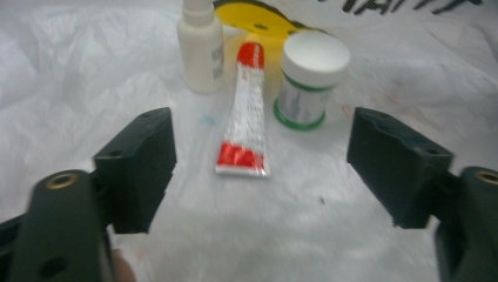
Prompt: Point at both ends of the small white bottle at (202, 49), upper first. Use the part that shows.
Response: (198, 0) and (206, 93)

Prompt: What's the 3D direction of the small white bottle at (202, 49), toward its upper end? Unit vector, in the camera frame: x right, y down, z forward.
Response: (0.04, -0.73, -0.68)

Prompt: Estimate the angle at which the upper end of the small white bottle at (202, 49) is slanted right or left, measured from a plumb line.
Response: 1° right

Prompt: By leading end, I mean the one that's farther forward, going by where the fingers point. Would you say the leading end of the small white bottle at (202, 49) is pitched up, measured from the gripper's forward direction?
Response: No

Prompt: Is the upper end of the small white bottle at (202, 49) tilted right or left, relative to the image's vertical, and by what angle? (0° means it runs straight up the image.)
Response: 5° left

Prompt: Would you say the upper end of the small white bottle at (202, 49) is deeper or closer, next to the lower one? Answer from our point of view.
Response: Closer

